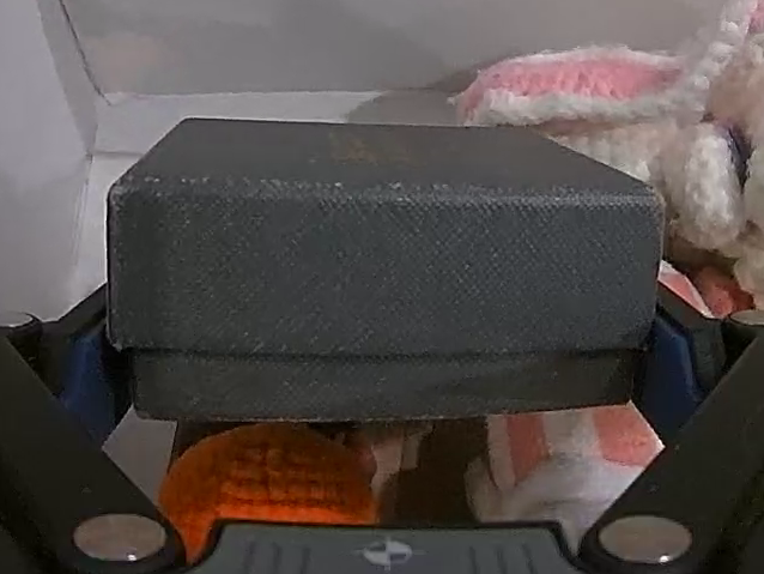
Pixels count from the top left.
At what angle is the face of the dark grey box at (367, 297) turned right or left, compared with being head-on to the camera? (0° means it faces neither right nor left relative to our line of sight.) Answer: 5° right
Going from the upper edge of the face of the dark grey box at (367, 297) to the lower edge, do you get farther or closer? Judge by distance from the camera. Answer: farther
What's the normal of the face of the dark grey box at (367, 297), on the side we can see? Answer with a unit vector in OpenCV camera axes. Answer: [0.10, 0.32, -0.94]
